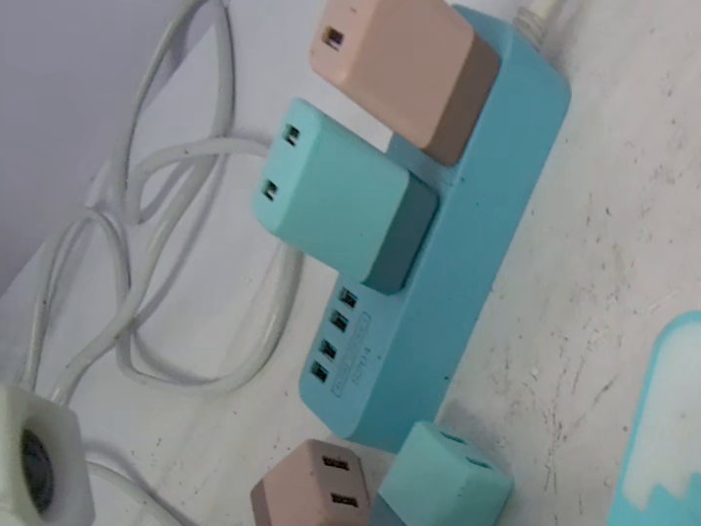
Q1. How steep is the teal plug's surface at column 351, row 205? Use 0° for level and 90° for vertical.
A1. 86°.

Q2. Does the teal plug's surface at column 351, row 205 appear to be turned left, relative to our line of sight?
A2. No.

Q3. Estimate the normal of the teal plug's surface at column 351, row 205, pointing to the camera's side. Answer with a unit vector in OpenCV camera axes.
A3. [0.33, 0.29, -0.90]

